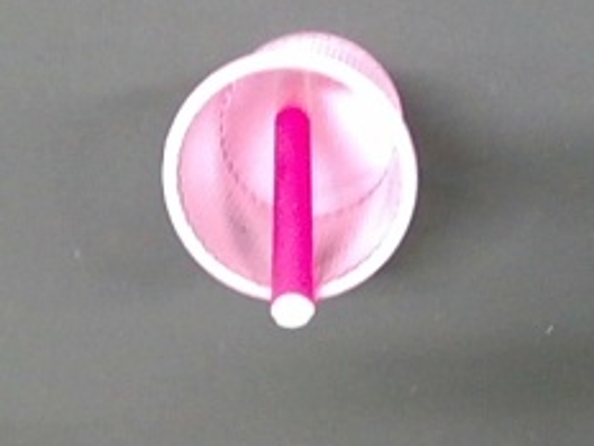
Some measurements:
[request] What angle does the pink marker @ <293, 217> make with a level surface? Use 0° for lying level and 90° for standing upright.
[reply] 54 degrees
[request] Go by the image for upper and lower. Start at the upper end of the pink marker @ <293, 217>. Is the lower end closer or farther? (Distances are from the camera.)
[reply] Closer
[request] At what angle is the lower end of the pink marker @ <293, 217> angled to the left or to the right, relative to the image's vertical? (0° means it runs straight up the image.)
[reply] To the right by 1 degree
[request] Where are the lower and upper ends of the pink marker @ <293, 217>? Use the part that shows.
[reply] <295, 326> and <291, 106>
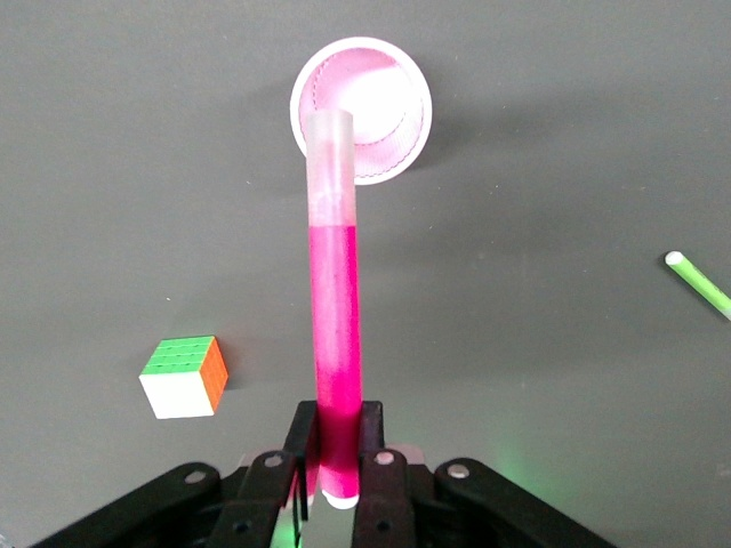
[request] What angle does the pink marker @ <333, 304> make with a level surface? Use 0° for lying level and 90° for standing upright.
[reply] 24 degrees
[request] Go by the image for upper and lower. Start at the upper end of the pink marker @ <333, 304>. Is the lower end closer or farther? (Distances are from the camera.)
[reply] Farther
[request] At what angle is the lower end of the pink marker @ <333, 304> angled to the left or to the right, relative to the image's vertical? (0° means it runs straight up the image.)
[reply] To the right by 2 degrees
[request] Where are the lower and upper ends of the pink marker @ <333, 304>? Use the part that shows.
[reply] <342, 507> and <326, 110>
